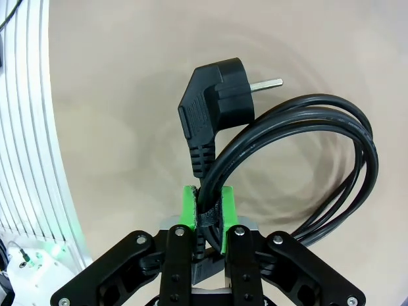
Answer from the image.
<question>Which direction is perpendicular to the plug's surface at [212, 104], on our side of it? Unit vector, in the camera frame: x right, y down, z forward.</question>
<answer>[0.00, 0.35, -0.94]</answer>
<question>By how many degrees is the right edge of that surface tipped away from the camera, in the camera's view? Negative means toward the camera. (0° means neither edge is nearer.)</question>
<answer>2</answer>
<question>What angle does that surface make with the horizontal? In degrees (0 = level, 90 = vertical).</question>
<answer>1°.</answer>
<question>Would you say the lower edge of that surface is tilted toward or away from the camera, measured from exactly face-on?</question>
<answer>Away from the camera.</answer>
